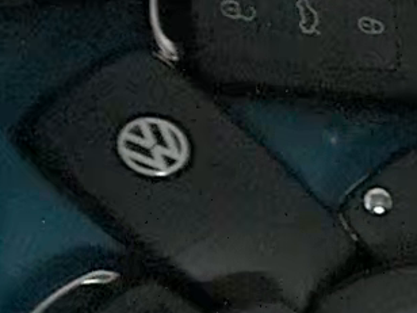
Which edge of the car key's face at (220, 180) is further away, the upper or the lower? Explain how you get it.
Normal (right, down, forward): x=0.21, y=-0.25, z=-0.94
Result: The upper edge

